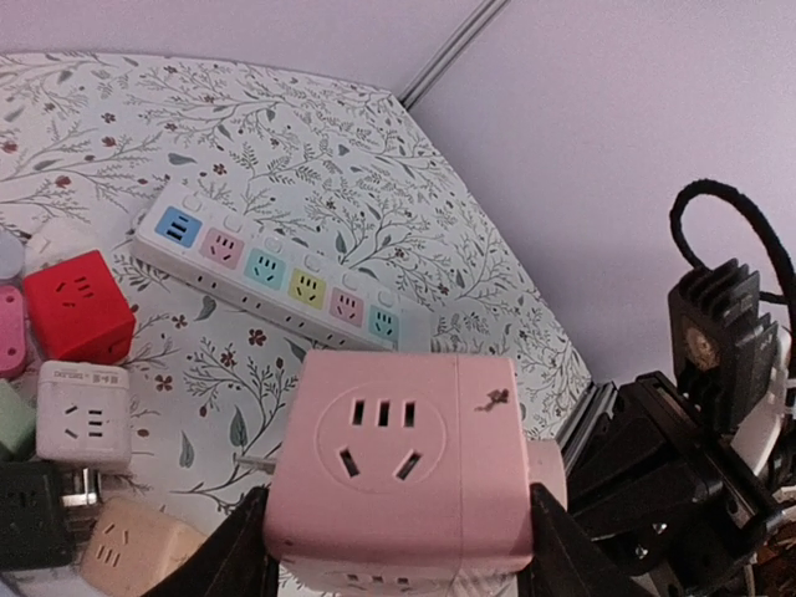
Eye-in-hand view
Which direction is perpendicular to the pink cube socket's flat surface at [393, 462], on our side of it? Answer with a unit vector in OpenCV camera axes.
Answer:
(0.00, -0.68, -0.73)
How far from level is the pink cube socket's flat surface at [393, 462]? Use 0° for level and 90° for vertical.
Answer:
37 degrees.
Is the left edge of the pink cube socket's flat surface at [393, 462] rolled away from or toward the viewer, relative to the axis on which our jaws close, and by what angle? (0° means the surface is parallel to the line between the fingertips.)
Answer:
0 degrees.
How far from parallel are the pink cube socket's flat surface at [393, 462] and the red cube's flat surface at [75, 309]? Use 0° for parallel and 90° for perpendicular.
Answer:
37 degrees.
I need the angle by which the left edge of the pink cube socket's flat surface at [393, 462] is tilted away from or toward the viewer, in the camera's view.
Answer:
Away by 1 degree.
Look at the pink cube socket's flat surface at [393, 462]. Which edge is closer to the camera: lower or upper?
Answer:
Lower.
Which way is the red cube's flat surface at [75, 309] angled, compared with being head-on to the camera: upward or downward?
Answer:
Up.
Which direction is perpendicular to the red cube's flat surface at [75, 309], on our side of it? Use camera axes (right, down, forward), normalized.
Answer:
(0.60, -0.50, -0.62)
